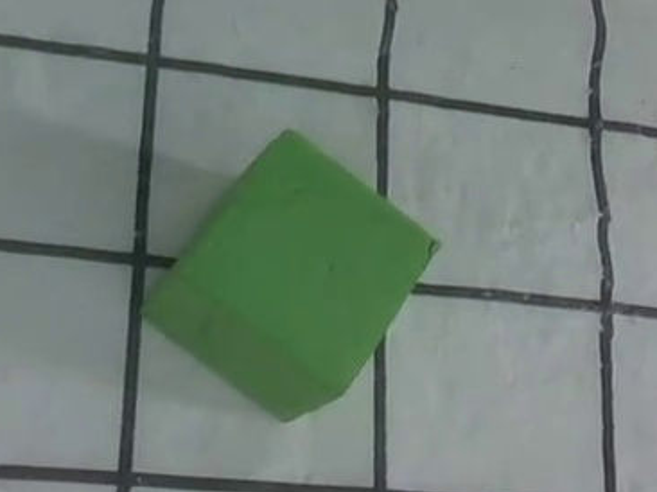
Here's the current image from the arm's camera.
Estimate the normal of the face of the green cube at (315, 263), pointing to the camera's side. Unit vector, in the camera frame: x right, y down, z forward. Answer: (0.30, -0.24, -0.92)
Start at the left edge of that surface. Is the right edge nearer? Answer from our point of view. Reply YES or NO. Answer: NO
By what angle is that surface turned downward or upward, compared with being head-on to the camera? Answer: Upward by 14°.
